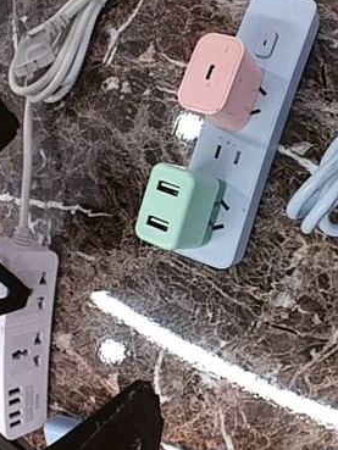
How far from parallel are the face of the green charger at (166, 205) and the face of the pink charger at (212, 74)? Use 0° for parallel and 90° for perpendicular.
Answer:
1 degree
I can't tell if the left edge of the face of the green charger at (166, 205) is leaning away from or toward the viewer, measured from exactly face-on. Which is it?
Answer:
away
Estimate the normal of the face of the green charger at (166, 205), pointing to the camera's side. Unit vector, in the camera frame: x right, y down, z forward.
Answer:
x=-0.46, y=0.02, z=-0.89
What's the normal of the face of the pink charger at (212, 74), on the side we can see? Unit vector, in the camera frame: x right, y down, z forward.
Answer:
x=-0.45, y=0.01, z=-0.89
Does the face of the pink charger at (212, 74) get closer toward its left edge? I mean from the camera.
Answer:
nope
